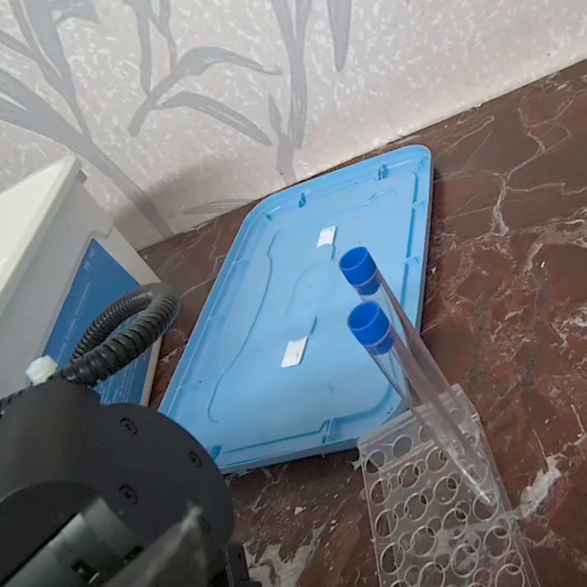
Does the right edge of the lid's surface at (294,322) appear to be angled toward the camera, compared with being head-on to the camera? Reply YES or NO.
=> YES
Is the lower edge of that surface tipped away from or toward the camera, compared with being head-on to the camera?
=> toward the camera
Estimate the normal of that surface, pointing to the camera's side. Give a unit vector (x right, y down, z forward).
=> (-0.54, -0.64, -0.55)
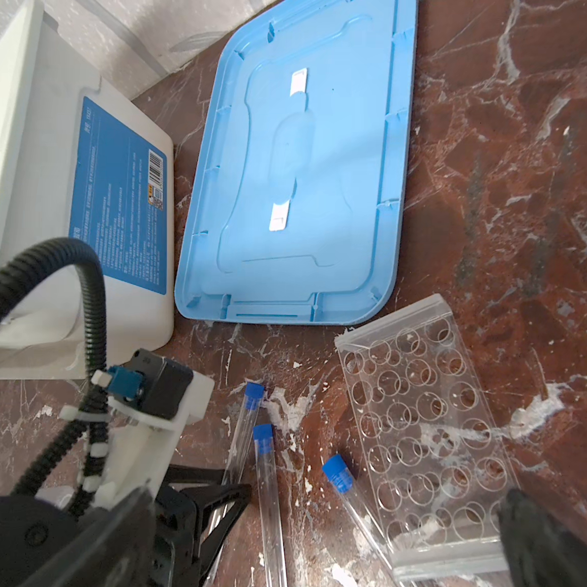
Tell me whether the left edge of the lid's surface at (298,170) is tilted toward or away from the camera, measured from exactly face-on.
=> away from the camera
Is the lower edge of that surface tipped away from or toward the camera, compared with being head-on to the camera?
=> toward the camera
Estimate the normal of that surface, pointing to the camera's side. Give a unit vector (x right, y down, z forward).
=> (-0.57, -0.25, -0.78)
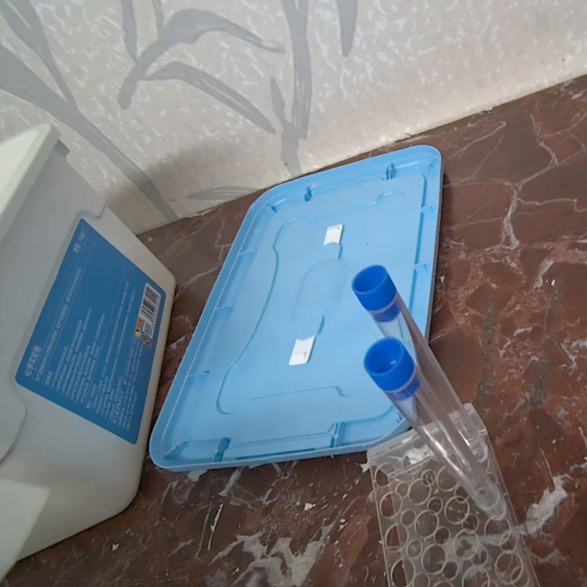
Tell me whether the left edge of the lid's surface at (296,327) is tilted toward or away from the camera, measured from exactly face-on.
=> away from the camera
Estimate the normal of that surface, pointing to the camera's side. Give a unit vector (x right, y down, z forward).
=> (-0.54, -0.62, -0.57)
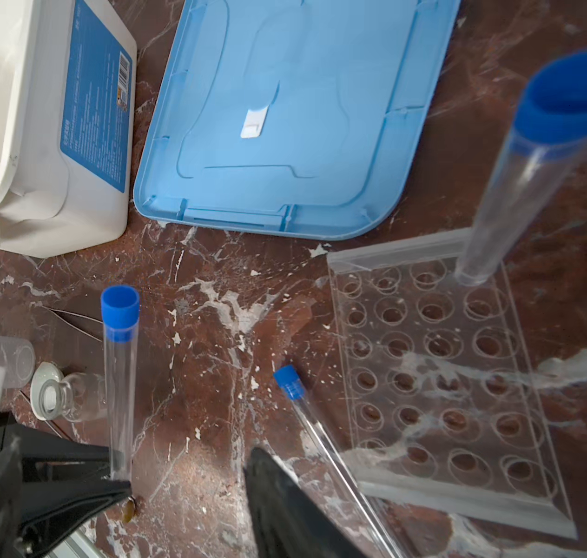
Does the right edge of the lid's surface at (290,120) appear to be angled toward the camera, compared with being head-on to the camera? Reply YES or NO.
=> YES
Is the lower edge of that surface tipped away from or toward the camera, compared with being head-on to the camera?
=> toward the camera
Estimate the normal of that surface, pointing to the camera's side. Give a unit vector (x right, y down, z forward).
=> (-0.24, -0.20, -0.95)
